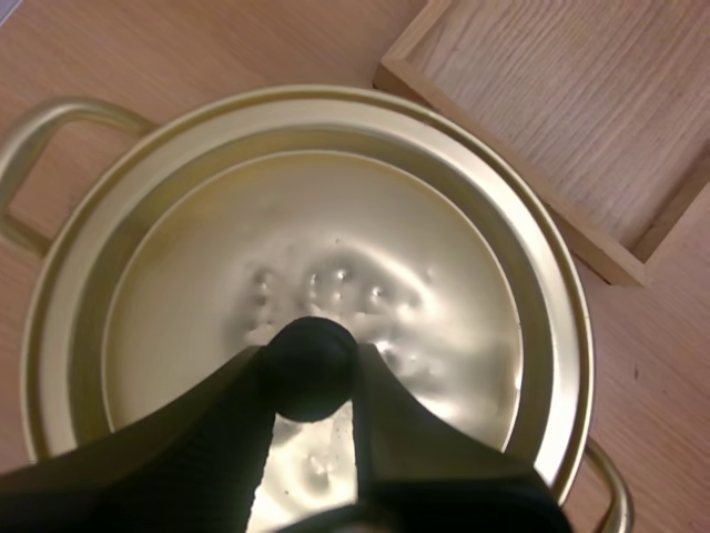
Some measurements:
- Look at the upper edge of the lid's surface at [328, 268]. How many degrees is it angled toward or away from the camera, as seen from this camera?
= Toward the camera by 4 deg
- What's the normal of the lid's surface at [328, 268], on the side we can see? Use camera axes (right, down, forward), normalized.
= (0.03, 0.06, -1.00)
